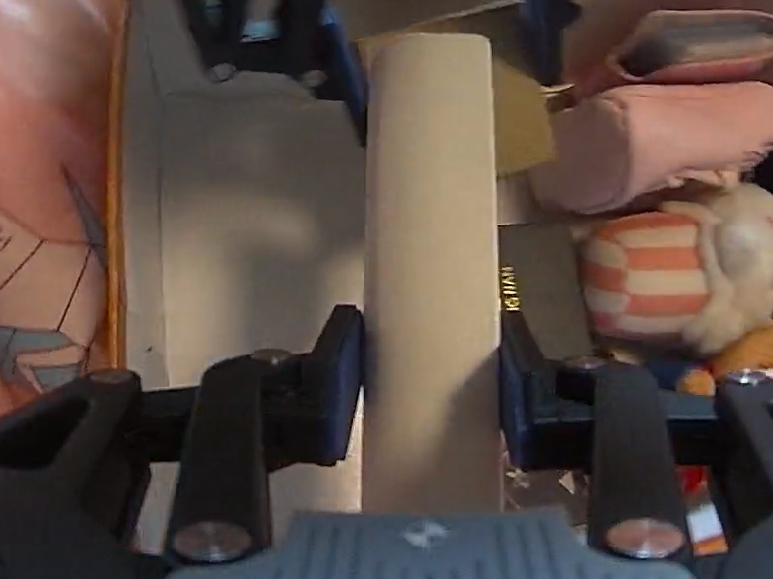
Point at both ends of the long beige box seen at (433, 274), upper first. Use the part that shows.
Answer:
(438, 33) and (427, 514)
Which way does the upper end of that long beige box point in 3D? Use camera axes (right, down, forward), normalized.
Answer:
(0.04, -0.97, 0.24)
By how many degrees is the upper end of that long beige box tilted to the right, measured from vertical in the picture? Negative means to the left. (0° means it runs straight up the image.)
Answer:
1
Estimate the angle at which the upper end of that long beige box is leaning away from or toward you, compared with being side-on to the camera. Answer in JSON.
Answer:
{"direction": "away", "degrees": 17}
